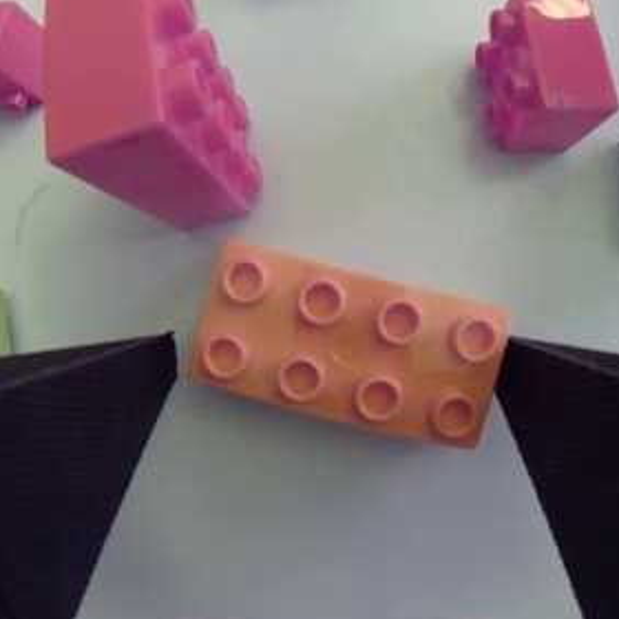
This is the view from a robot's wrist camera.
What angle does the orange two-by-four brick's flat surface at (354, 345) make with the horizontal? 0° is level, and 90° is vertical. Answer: 1 degree.
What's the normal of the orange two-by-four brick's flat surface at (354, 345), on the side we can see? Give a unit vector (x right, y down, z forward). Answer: [-0.09, -0.01, -1.00]
